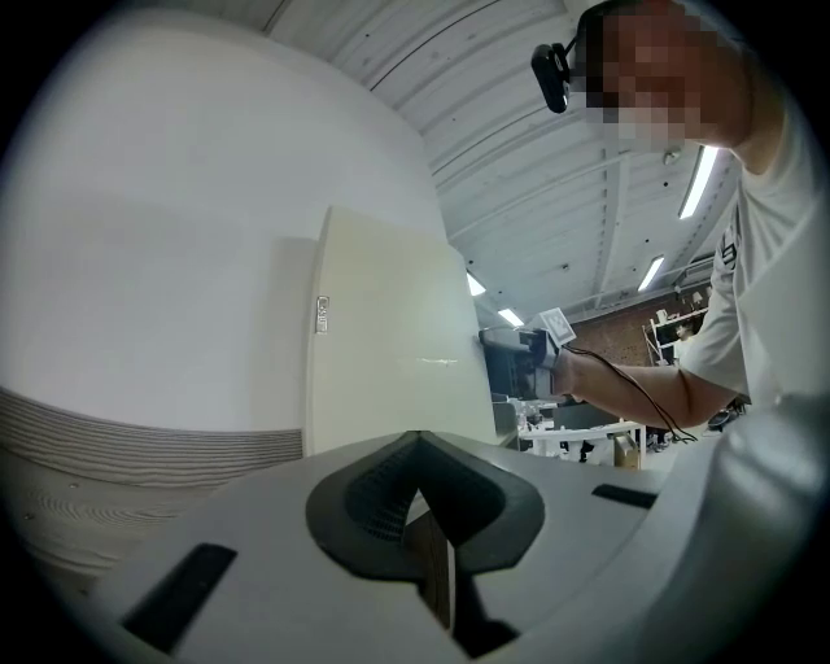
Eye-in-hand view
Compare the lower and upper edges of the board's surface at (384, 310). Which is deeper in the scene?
the upper edge

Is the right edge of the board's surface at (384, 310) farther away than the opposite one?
yes

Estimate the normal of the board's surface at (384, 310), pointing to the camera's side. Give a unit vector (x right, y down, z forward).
[0.39, -0.33, -0.86]

